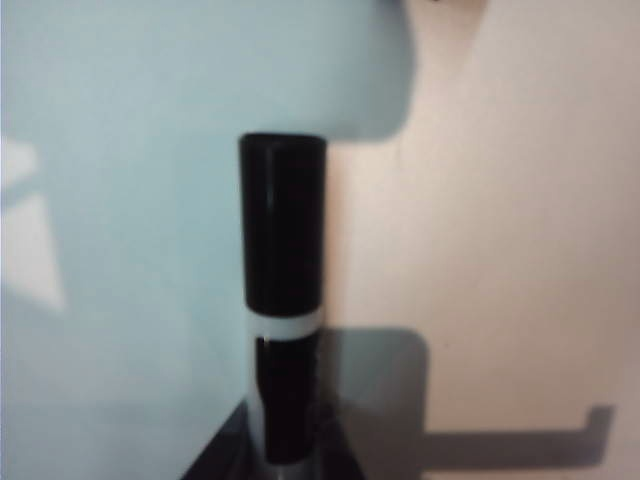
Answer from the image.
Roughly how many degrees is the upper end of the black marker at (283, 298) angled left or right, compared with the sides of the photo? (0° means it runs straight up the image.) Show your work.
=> Ends: upper (286, 134); lower (280, 479)
Result: 1 degree right.
